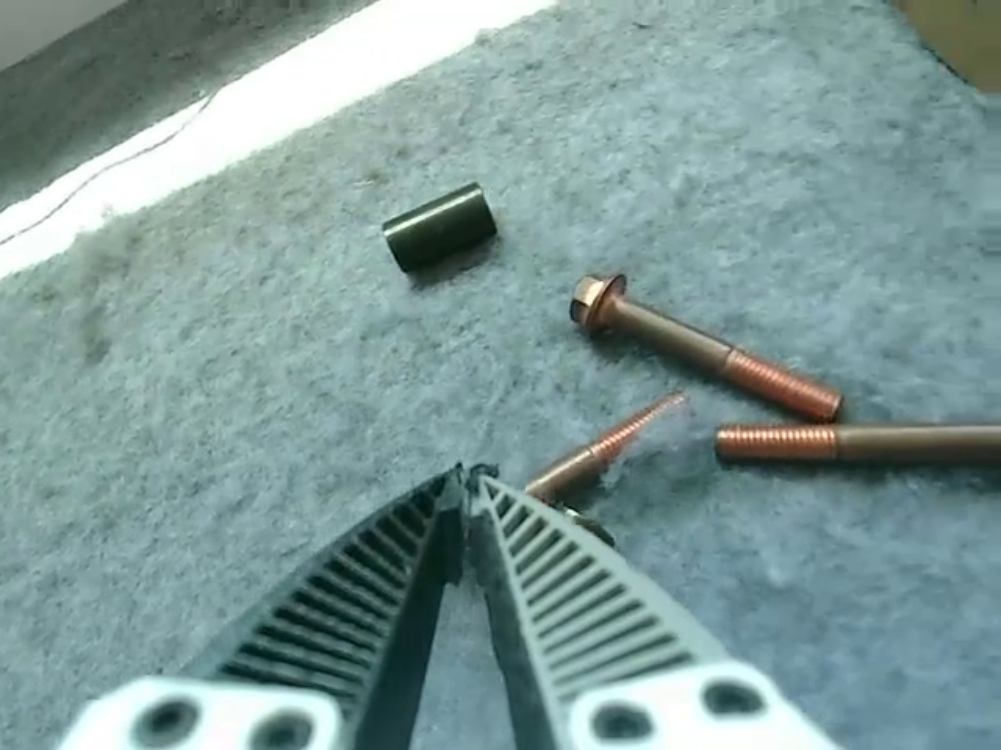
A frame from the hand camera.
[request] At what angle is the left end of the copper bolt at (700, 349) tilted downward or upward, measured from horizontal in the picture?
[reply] upward by 25 degrees
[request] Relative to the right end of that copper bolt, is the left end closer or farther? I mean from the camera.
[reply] farther
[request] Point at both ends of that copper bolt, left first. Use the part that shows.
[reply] (576, 290) and (836, 413)
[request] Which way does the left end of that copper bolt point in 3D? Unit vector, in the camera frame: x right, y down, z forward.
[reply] (-0.81, -0.45, 0.38)
